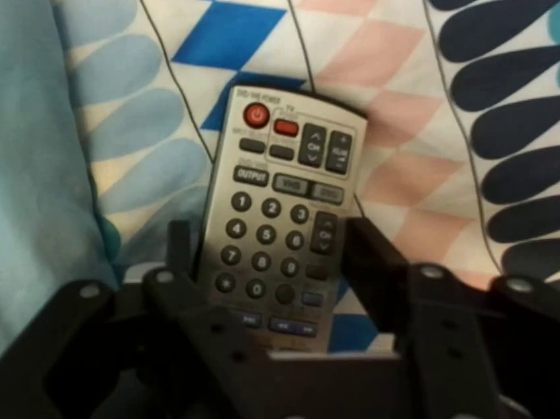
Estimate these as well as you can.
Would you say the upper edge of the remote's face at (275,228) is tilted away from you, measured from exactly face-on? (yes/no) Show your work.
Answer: Normal (right, down, forward): [0.35, 0.12, -0.93]
Result: No.
